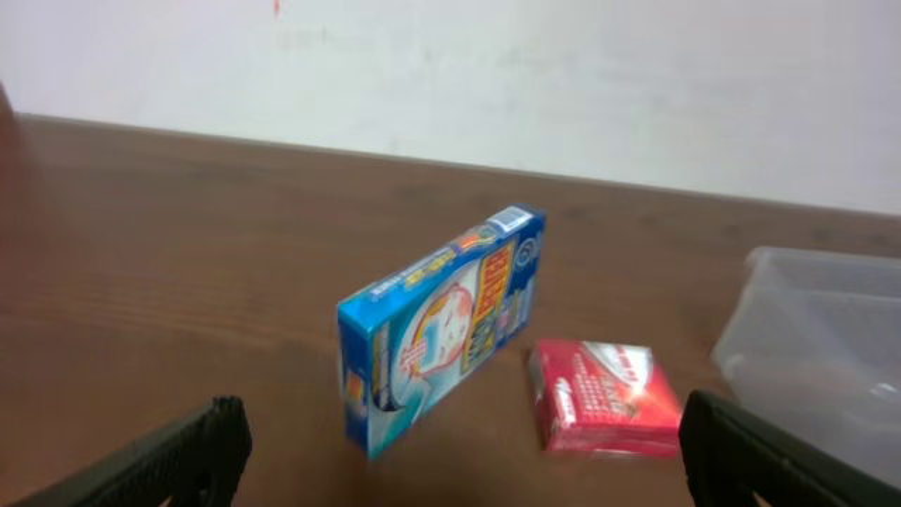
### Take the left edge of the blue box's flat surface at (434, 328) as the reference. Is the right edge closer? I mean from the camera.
no

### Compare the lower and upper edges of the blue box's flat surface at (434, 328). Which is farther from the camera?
the lower edge

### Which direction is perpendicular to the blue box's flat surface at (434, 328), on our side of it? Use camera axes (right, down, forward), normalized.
[0.76, 0.37, -0.53]

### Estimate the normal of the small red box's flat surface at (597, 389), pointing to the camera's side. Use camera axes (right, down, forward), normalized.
[0.11, -0.83, -0.55]

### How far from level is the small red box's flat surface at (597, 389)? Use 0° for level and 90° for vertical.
2 degrees

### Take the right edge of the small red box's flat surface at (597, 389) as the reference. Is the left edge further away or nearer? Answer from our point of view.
nearer

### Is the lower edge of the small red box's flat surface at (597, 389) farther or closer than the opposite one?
closer

